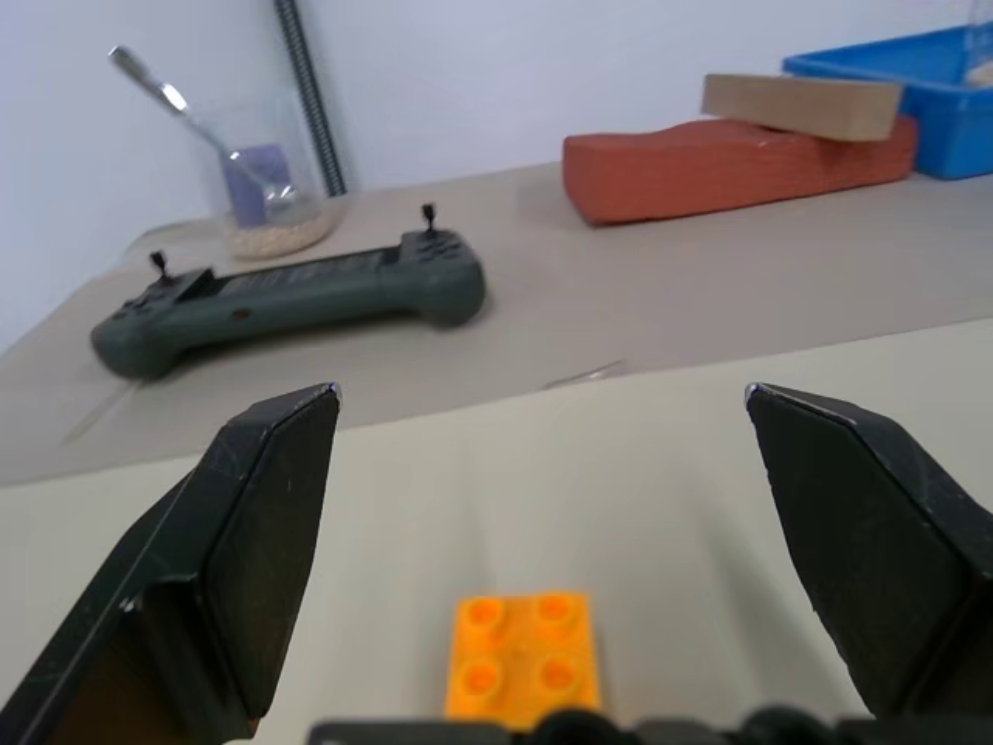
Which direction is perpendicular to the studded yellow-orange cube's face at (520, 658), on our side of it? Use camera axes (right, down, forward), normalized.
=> [-0.25, -0.63, -0.73]
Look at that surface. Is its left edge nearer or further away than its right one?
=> Further away
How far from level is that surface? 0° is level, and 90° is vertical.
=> 18°
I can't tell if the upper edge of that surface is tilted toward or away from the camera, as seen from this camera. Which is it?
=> Away from the camera
